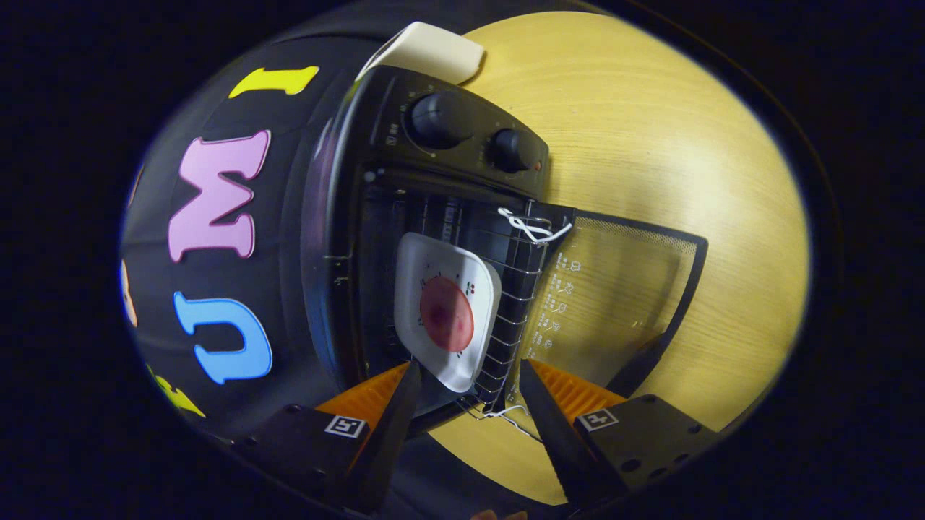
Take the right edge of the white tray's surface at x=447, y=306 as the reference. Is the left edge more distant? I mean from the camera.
yes
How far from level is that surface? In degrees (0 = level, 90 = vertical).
1 degree
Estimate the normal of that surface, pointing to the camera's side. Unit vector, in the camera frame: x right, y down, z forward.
x=-0.71, y=0.03, z=-0.70
